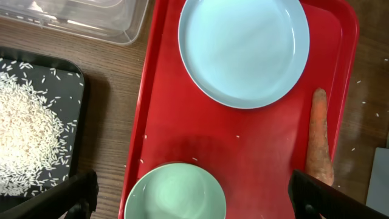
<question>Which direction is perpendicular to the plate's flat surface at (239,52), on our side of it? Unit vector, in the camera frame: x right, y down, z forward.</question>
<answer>(0.16, 0.05, -0.99)</answer>
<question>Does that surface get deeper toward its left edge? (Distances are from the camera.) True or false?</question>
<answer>False</answer>
